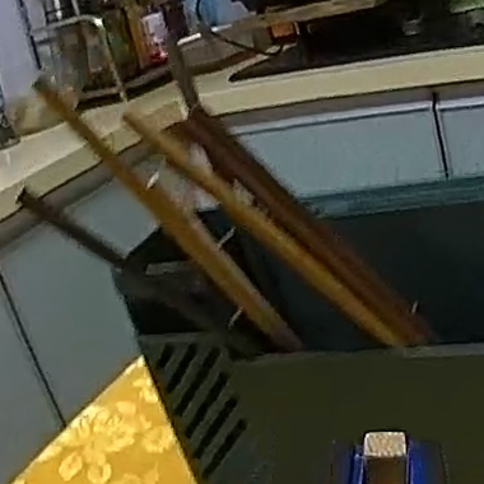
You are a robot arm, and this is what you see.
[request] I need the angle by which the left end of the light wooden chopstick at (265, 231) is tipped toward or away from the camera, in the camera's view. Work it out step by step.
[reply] Ends: left (127, 111); right (404, 350)
Axis, right to left (right, down, forward): [-0.76, -0.64, -0.14]
Result: Toward the camera by 9°.
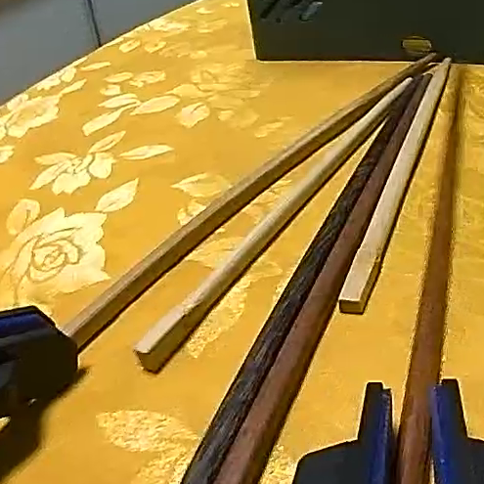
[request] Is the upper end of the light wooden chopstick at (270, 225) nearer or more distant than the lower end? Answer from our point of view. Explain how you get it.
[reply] Ends: upper (403, 89); lower (144, 367)
Axis, lower to upper (right, down, forward): [0.54, -0.56, 0.63]
Result: More distant.
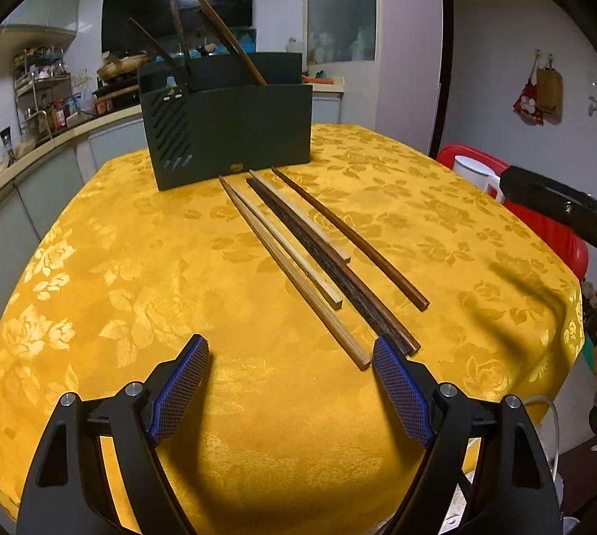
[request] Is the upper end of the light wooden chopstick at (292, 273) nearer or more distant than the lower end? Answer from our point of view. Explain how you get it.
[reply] Ends: upper (218, 178); lower (366, 368)
Axis, lower to upper (right, down, forward): [-0.48, -0.59, 0.65]
Result: More distant.
